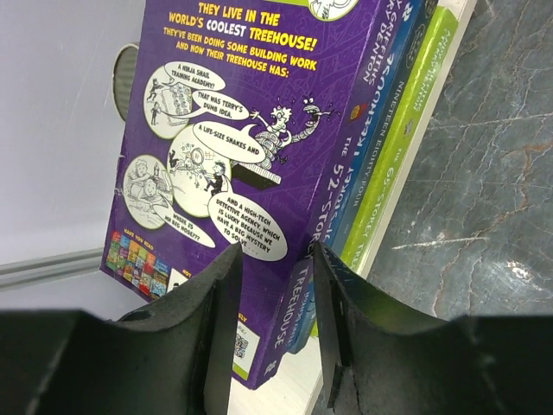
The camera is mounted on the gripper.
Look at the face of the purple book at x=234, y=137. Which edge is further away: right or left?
The left edge

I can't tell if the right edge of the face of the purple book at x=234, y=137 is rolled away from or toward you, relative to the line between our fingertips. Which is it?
Toward me

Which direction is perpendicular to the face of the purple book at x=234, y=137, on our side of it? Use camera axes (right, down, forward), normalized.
x=-0.49, y=0.11, z=-0.86

